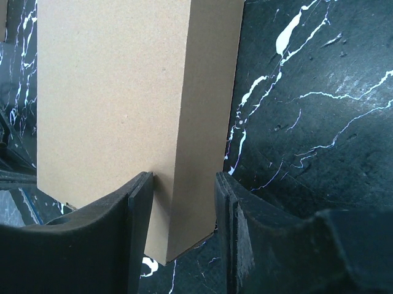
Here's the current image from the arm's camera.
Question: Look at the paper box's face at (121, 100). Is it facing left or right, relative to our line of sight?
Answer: Left

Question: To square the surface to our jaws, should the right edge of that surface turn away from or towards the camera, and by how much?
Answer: Turn it 36° away from the camera

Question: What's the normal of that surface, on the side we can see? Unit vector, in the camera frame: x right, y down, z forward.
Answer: (-0.57, 0.06, -0.82)

